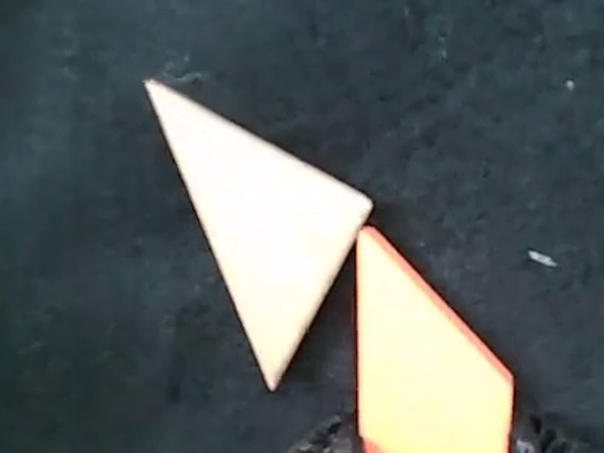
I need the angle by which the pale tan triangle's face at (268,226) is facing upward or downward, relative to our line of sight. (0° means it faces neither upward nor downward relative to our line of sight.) downward by 7 degrees
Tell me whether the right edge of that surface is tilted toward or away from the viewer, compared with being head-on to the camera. toward the viewer
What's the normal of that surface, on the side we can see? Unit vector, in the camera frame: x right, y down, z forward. x=-0.28, y=0.11, z=-0.95
